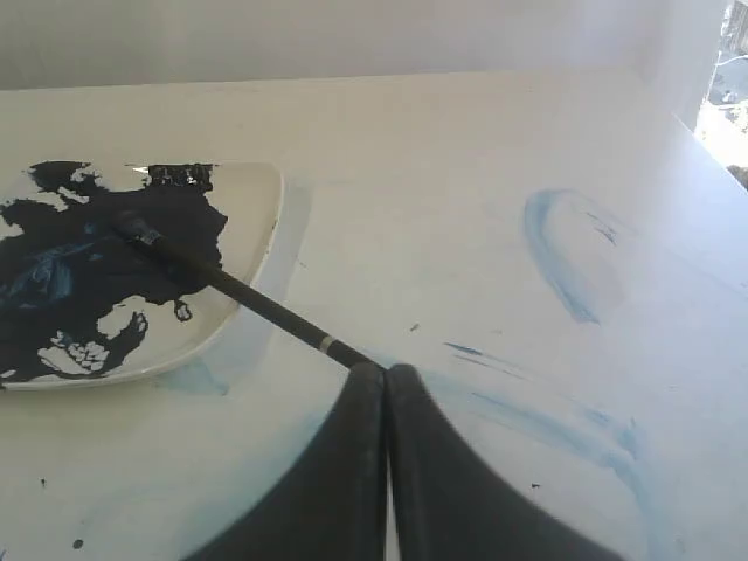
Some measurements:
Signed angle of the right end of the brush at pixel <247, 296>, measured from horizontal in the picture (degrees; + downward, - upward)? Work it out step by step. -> Ends: right <368, 368>; left <114, 218>
Result: 31
